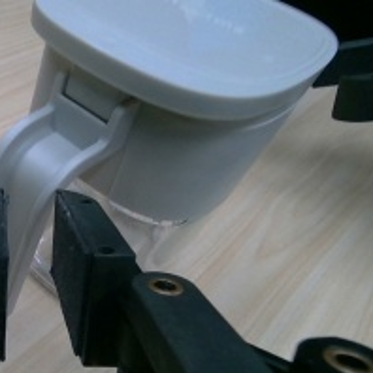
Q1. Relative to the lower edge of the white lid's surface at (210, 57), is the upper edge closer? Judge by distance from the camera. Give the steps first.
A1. Normal (right, down, forward): (0.41, -0.69, -0.59)
Result: No

